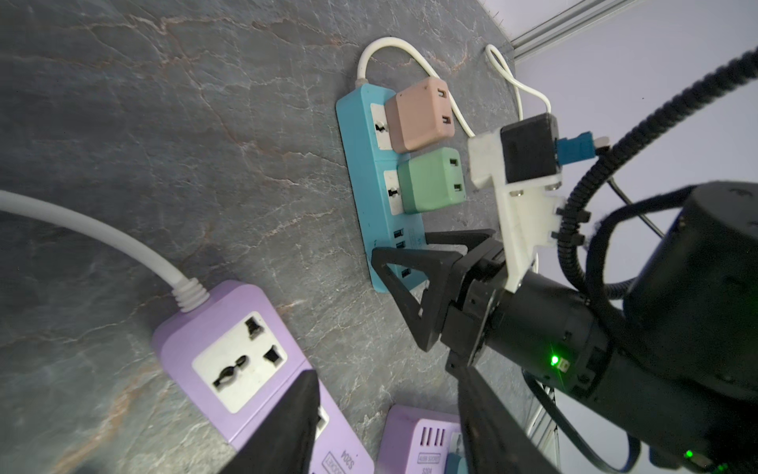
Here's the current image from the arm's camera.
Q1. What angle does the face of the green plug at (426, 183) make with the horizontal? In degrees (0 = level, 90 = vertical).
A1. 86°

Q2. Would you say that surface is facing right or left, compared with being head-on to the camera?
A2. left

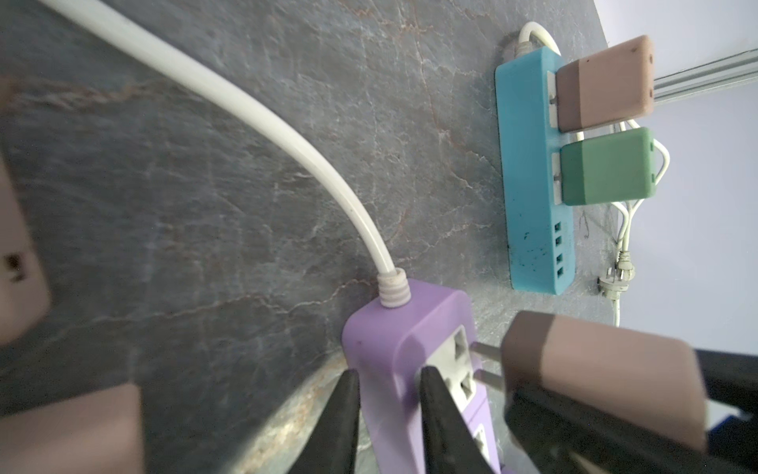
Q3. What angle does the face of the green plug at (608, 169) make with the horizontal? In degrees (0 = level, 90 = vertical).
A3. 89°

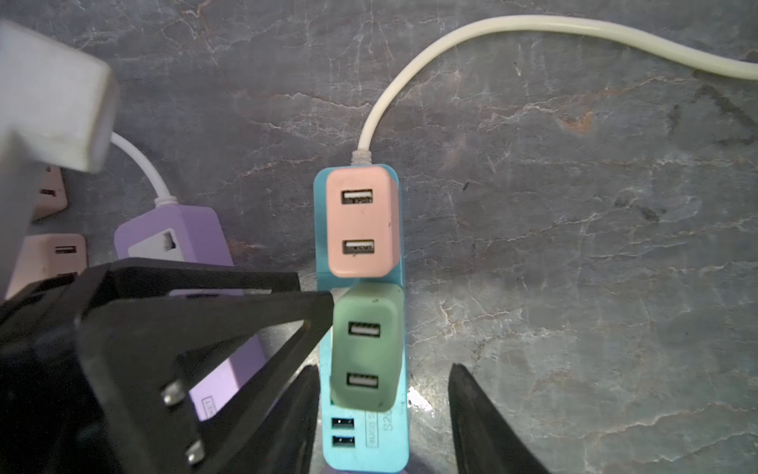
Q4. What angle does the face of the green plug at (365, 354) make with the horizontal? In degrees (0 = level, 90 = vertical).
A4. 2°

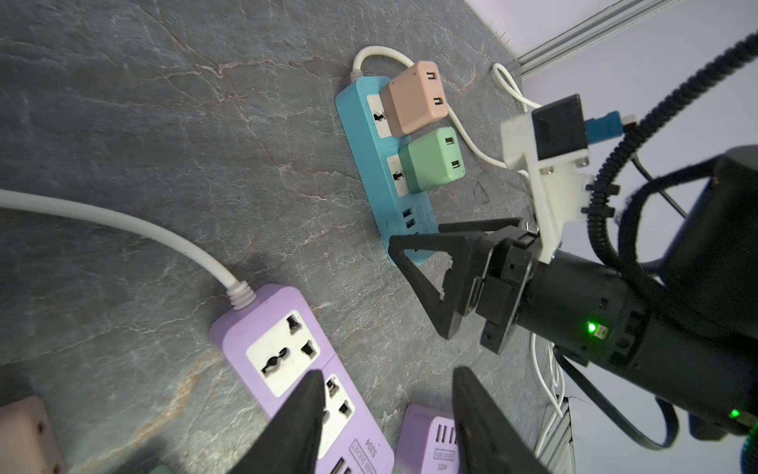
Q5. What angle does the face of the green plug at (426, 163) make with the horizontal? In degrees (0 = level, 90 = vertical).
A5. 89°

